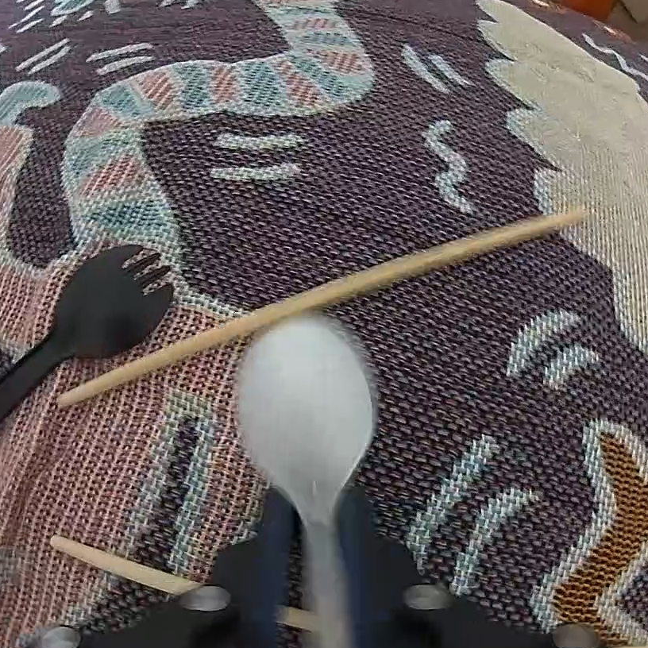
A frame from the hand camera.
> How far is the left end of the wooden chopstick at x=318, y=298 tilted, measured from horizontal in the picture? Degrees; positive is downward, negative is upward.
20
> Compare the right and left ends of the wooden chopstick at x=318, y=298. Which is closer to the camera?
the left end
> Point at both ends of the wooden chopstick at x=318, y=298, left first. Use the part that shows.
x=57, y=402 and x=583, y=212
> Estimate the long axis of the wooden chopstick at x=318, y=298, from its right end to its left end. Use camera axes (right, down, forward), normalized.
(-0.92, 0.34, -0.20)
